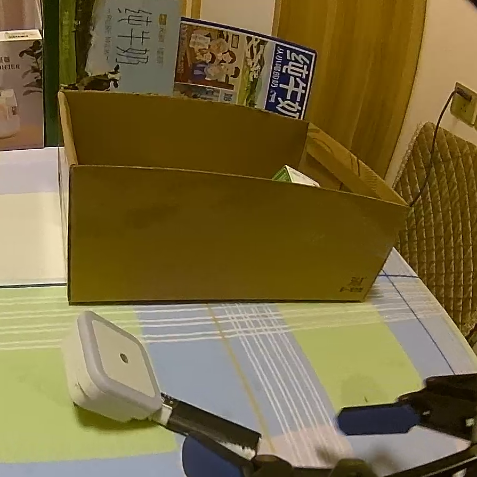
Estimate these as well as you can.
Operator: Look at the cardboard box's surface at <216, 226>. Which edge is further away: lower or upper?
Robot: Lower
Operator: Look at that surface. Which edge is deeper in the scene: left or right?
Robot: Right
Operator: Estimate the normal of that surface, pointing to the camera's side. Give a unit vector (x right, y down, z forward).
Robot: (0.35, 0.59, -0.73)
